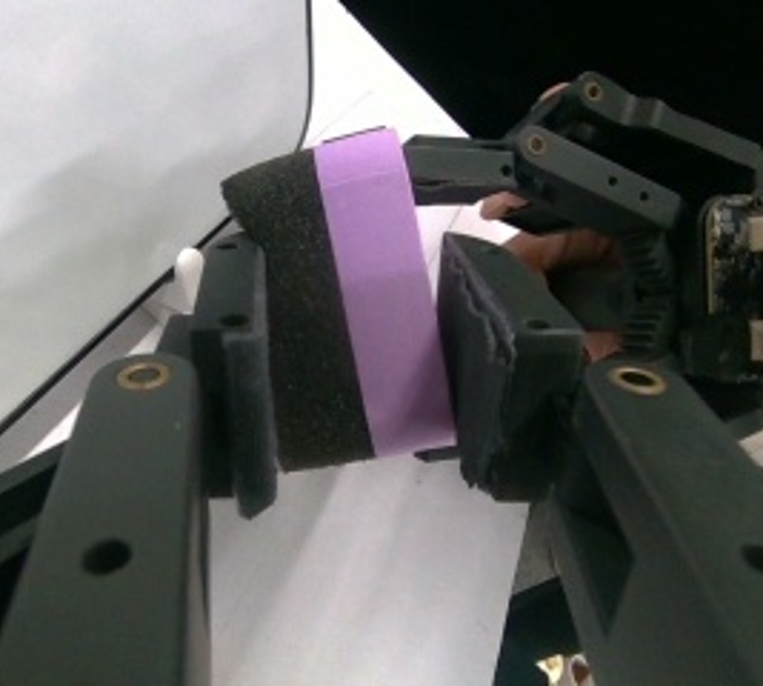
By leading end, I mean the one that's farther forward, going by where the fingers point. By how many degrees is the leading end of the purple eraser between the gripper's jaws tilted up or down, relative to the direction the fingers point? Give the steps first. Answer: Ends: upper 350,137; lower 419,450
Axis, lower to upper (right, down, forward): x=-0.21, y=-0.98, z=-0.03
Fingers: x=-0.10, y=-0.30, z=0.95
Result: Up by 73°.
